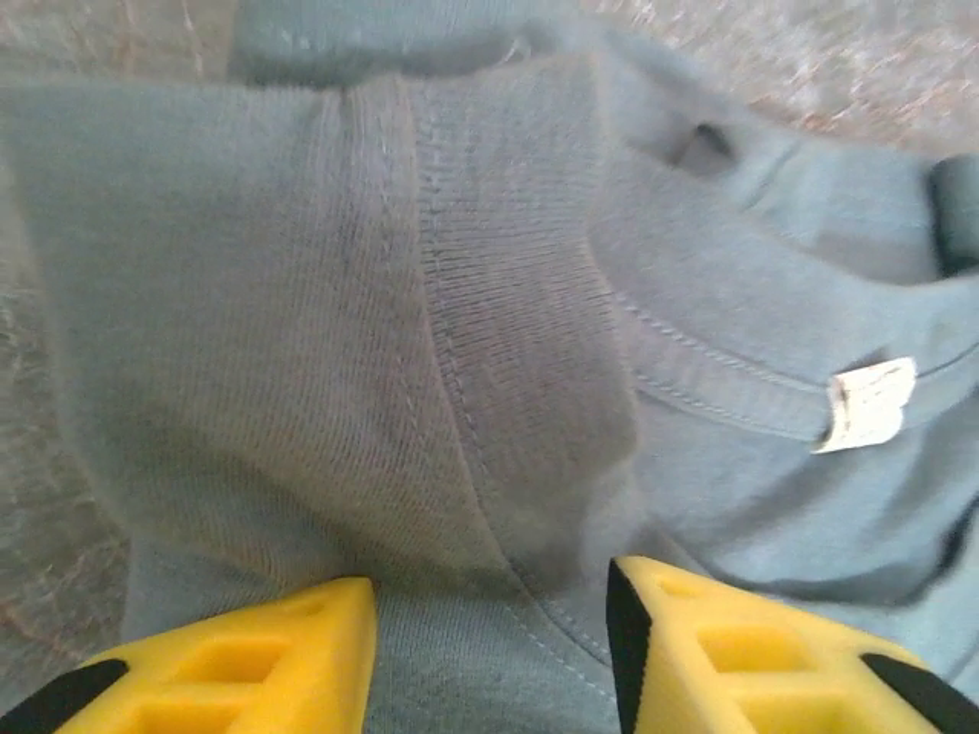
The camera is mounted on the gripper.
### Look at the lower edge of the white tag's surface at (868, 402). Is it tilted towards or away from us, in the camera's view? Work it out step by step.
Normal (right, down, forward): (0.44, 0.14, -0.89)
Result: Away from us

